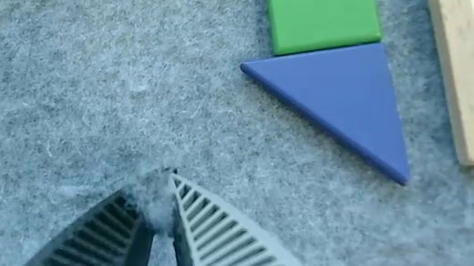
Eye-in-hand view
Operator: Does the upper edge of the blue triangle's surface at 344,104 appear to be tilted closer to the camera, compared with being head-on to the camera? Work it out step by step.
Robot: Normal (right, down, forward): x=-0.13, y=-0.15, z=-0.98
Result: No
